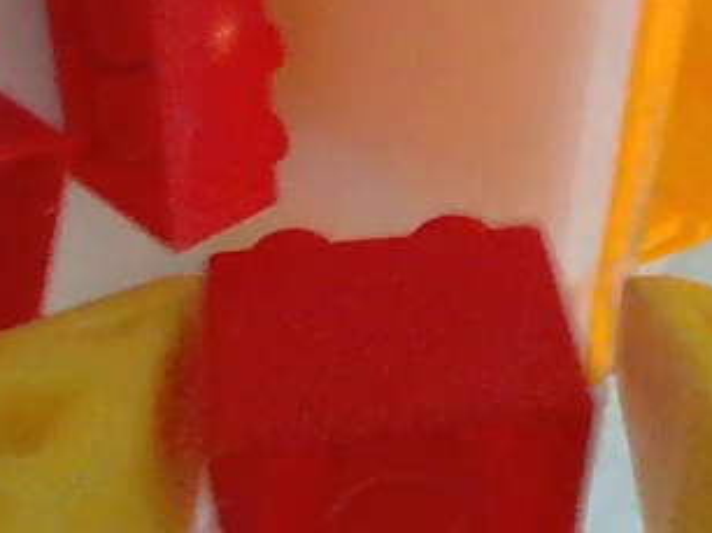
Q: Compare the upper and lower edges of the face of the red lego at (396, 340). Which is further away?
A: upper
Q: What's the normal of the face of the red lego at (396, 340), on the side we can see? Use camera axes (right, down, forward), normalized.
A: (-0.02, -0.72, -0.69)
